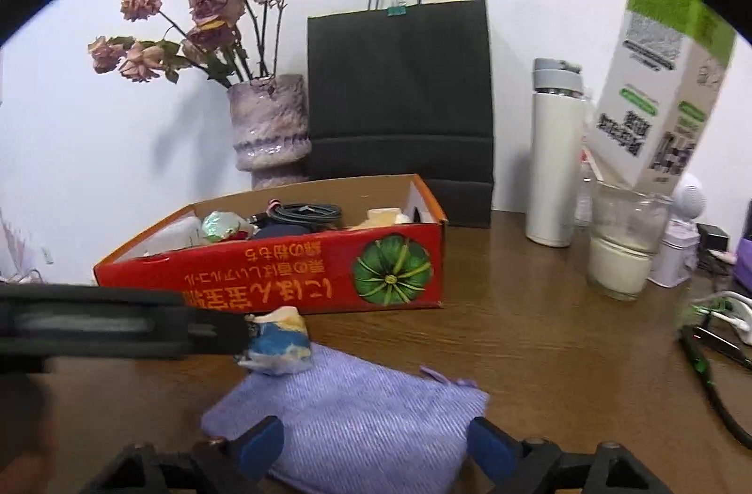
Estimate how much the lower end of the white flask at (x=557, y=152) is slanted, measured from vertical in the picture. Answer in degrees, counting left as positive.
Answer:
2
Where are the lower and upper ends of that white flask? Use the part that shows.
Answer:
(x=548, y=247) and (x=556, y=59)
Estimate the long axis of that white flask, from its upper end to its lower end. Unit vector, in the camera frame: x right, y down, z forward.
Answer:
(0.06, 0.94, 0.32)
